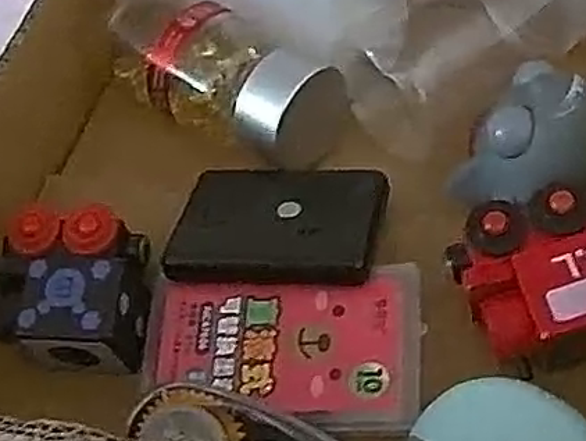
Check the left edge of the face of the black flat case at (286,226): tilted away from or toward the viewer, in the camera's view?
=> away
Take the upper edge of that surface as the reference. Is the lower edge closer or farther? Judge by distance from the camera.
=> closer
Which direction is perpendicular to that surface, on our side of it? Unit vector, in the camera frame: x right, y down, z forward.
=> (-0.18, -0.69, -0.70)
